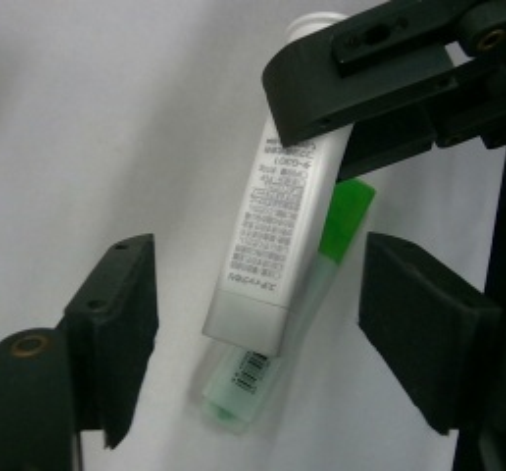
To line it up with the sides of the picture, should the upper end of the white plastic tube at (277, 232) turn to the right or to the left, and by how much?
turn it 20° left
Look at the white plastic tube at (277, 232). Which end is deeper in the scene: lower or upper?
upper
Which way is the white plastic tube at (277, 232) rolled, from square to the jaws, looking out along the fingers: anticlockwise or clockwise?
clockwise
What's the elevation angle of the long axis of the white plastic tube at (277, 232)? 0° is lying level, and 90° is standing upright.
7°
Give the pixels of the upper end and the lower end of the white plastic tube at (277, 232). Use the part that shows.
(319, 116) and (235, 346)
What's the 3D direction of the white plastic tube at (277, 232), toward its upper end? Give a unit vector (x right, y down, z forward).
x=0.34, y=-0.93, z=0.14
